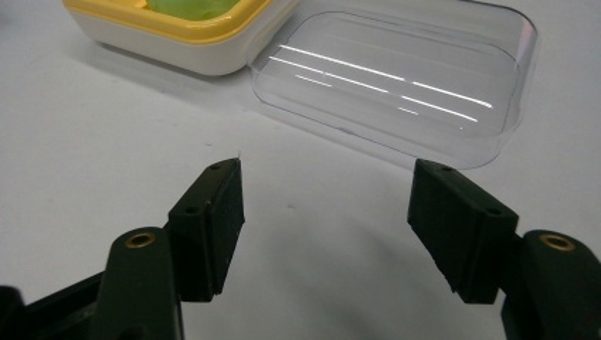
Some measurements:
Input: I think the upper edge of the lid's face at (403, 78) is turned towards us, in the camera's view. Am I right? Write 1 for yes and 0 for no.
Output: 0
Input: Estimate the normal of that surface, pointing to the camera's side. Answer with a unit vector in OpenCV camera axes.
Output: (-0.08, -0.54, -0.84)
